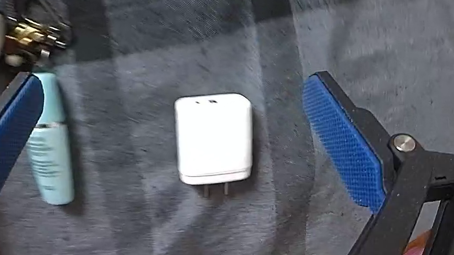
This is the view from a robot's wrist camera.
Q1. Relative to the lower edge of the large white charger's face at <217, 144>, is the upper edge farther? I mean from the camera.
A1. No.

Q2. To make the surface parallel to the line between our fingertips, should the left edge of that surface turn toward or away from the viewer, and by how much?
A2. Turn it toward the viewer by 3°.

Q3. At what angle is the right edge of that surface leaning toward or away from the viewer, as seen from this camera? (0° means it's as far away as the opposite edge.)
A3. Away from the viewer by 5°.

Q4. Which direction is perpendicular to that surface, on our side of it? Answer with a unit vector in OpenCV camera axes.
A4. [0.11, 0.25, -0.96]

